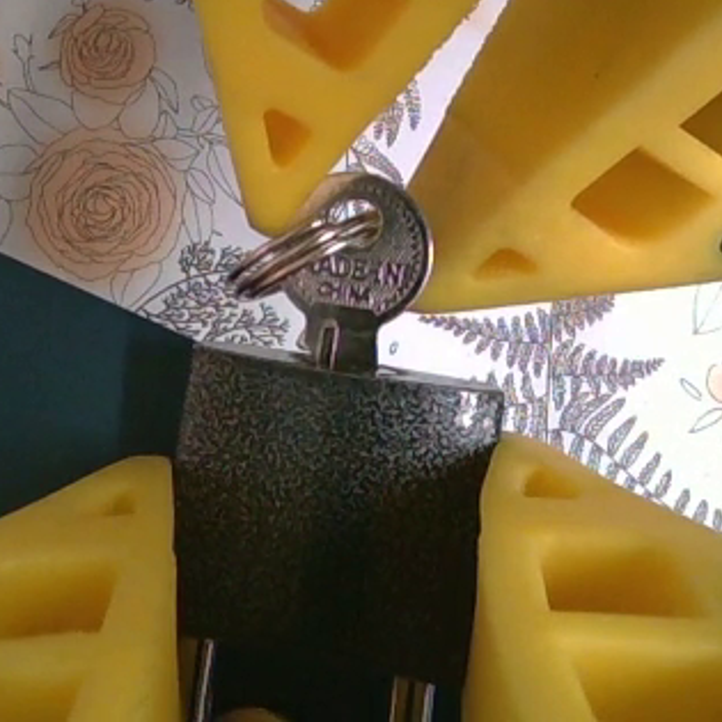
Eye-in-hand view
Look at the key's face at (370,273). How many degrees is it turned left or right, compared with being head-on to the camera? 5 degrees right
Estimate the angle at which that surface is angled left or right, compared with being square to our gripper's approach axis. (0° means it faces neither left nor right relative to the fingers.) 2 degrees right
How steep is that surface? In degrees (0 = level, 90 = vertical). 6 degrees
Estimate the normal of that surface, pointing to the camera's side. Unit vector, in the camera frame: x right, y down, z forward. (0.07, 0.09, -0.99)
